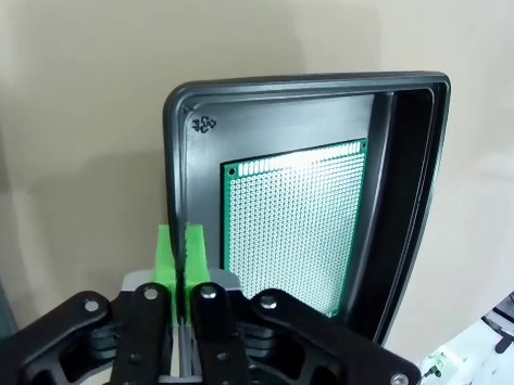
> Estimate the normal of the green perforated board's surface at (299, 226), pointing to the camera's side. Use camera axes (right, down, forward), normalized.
[0.43, 0.41, -0.81]
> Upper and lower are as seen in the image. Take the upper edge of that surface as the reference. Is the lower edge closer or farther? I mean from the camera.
Farther
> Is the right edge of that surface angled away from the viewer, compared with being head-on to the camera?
Yes
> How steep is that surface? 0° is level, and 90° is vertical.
4°
